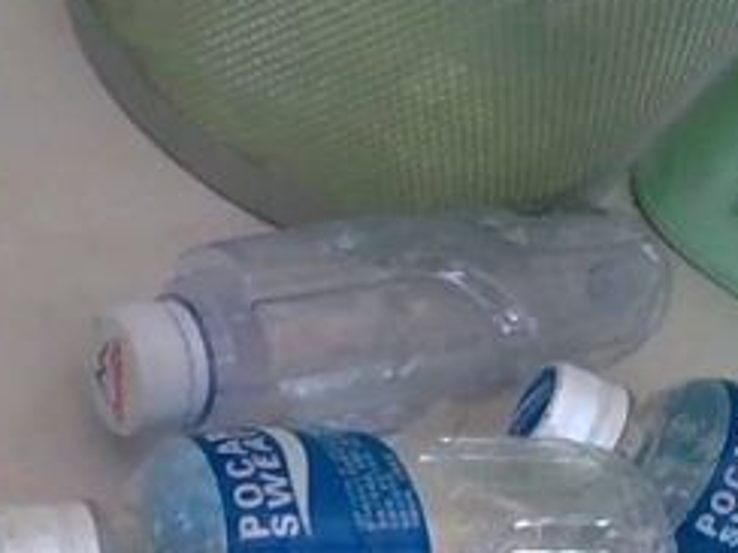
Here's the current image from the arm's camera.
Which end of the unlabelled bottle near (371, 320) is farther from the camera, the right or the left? The right end.
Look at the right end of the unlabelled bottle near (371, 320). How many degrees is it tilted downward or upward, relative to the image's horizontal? 9 deg upward.
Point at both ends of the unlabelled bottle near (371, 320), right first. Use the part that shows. (670, 273) and (86, 366)
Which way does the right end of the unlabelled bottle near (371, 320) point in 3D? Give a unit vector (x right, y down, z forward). (0.81, -0.11, 0.58)
